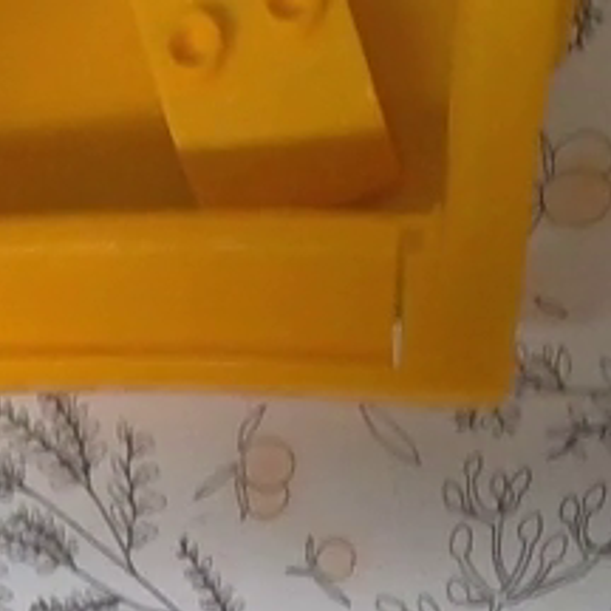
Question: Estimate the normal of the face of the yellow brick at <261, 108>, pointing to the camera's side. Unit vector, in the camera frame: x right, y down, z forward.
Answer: [-0.02, 0.28, -0.96]

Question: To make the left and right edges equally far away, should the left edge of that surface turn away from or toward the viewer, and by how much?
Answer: Turn it 3 deg toward the viewer.

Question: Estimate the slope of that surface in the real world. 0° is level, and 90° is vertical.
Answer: 33 deg.

